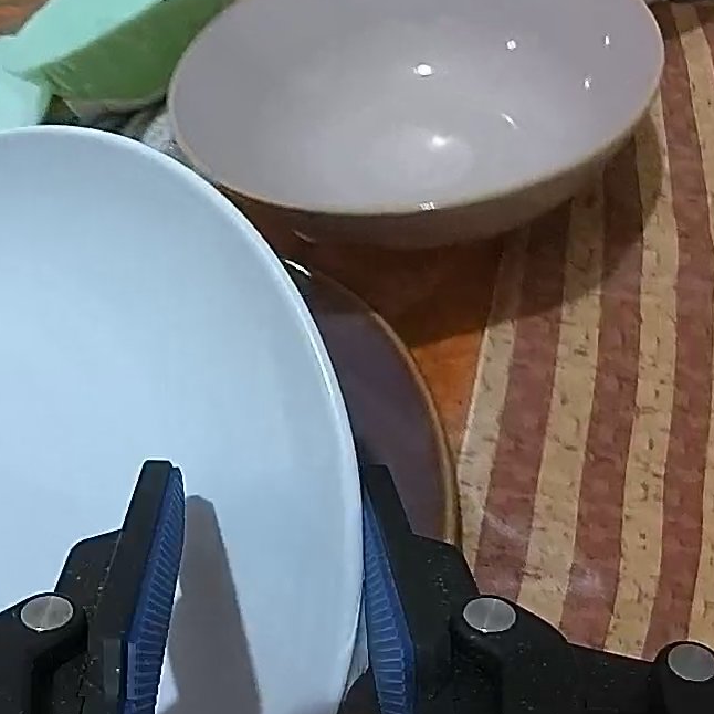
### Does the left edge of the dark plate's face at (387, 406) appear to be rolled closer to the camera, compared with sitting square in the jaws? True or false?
false

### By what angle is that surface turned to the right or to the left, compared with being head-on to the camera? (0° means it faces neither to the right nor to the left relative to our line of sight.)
7° left

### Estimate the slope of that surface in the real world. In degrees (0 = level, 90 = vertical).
4°

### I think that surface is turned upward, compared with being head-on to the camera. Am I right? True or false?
true

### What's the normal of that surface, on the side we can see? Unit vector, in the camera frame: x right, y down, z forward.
(-0.15, -0.54, -0.83)

